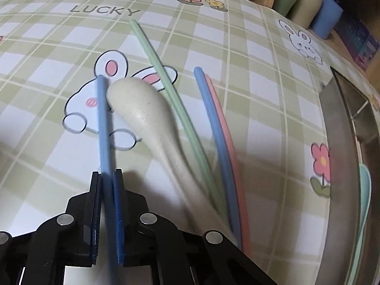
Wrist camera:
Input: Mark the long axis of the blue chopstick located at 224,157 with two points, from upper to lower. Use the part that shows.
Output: 196,67 and 236,249
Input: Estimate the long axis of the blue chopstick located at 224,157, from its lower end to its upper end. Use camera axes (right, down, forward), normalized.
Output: (-0.18, -0.89, 0.43)
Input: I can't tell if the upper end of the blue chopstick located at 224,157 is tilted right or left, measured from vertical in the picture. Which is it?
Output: Left
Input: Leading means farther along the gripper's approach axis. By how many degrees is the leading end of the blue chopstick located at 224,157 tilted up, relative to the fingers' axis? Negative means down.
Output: 44
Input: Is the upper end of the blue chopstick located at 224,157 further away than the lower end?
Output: Yes
